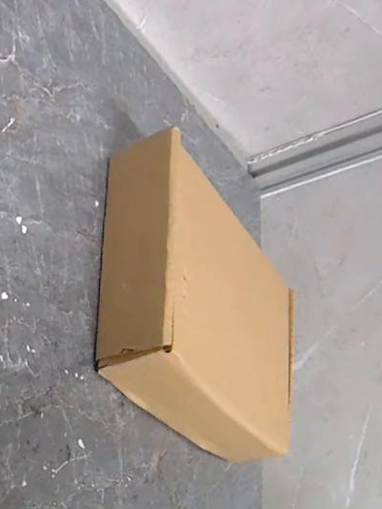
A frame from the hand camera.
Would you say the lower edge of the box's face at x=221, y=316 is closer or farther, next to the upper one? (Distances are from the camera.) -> closer
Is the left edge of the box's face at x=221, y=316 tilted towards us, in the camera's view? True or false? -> true
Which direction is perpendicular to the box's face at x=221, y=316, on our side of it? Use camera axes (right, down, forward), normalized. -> [0.92, -0.21, -0.33]
